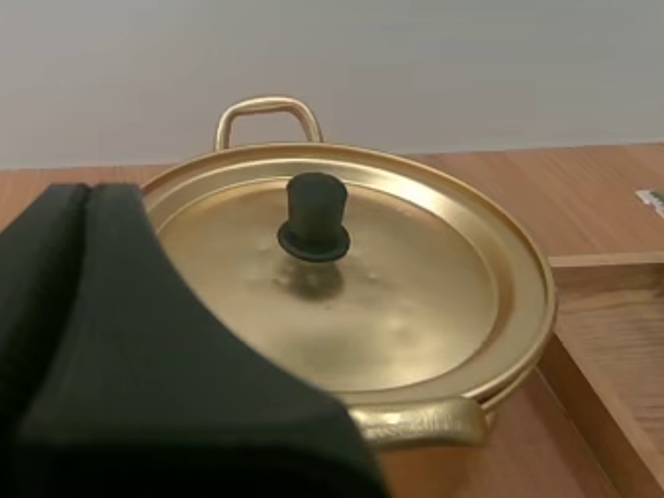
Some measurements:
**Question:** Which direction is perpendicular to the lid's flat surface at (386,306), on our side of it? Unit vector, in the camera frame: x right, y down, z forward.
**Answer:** [0.09, -0.82, -0.57]

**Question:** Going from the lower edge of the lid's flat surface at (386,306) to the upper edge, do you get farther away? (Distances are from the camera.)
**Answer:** Yep

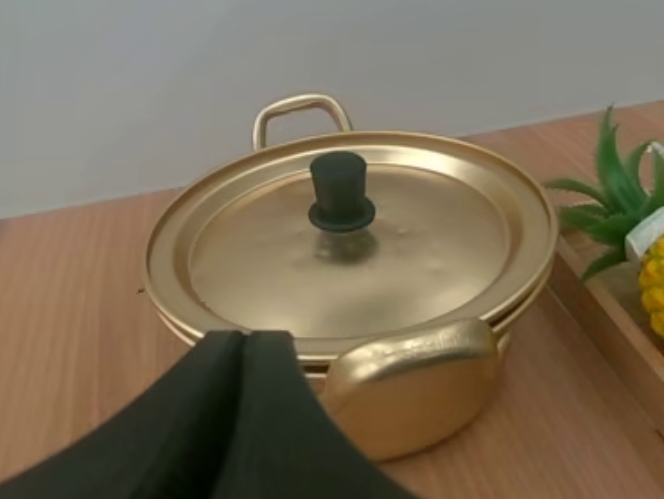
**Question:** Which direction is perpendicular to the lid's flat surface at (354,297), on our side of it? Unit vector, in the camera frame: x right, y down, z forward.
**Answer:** [-0.13, -0.82, -0.55]

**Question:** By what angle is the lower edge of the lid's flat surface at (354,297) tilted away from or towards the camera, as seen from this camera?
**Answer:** Towards by 52 degrees

